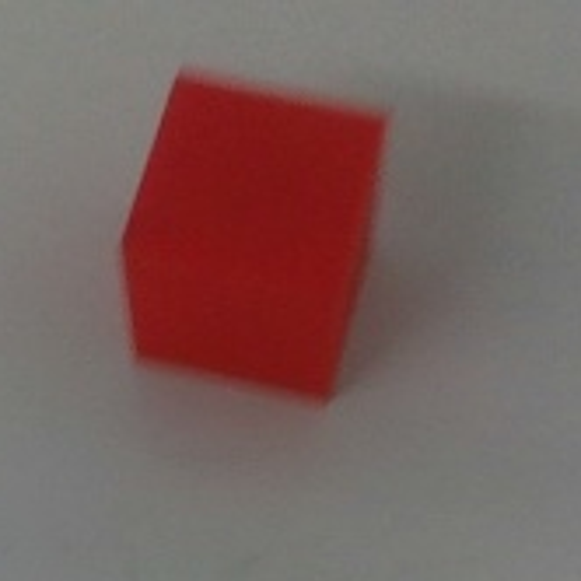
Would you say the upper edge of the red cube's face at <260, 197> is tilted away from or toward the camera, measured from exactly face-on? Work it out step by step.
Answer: Normal (right, down, forward): x=0.07, y=-0.47, z=-0.88
Result: away
